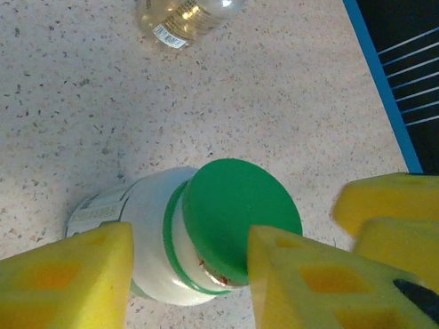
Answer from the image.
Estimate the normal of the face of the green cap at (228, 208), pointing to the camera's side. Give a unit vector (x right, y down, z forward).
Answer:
[0.48, -0.50, -0.72]
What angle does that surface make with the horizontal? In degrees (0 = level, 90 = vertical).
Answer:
20 degrees.
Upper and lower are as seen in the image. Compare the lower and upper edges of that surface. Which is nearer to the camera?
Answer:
Lower.
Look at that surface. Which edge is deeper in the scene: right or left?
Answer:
Right.
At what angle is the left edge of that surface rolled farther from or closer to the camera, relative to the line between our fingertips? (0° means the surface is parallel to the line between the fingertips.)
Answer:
Closer by 25 degrees.
